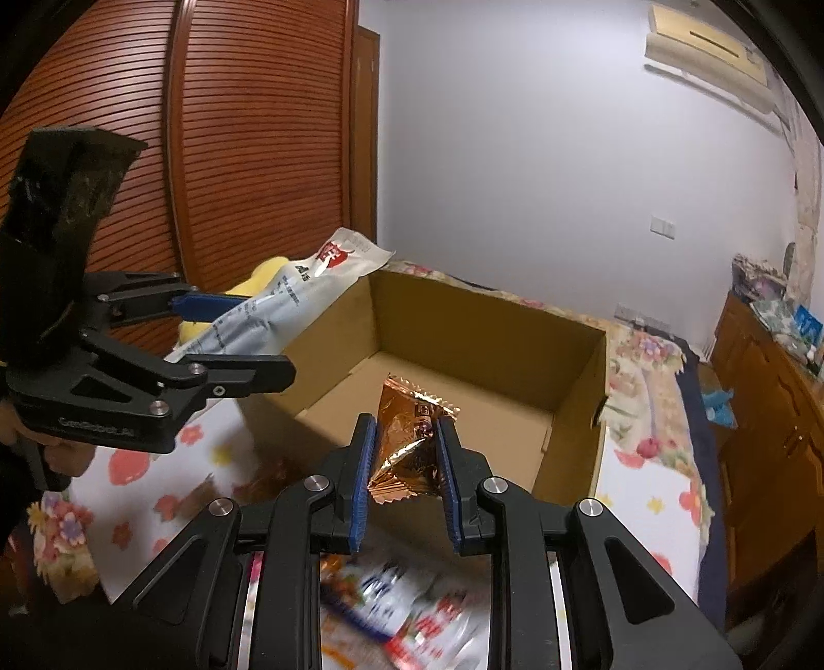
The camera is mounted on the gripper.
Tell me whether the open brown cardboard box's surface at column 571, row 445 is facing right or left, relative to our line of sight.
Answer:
Left.
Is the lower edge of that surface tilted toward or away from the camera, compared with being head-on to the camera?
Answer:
Toward.
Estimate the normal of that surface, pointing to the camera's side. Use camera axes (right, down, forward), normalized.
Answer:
[-0.85, -0.41, 0.33]
